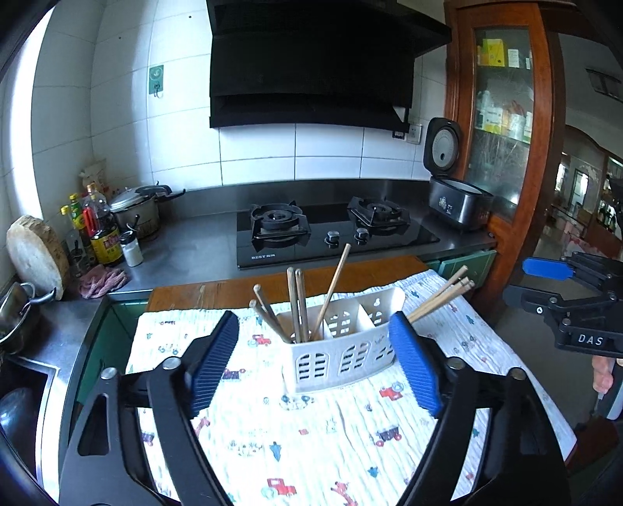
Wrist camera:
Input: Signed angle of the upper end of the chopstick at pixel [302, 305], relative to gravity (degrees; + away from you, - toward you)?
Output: -6
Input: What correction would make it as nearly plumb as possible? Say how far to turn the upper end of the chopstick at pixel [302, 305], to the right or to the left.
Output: turn it 3 degrees right
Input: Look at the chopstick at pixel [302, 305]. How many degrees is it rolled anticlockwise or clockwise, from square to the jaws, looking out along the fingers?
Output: 2 degrees anticlockwise
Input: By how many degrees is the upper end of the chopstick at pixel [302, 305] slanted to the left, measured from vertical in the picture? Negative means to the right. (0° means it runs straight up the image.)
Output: 5
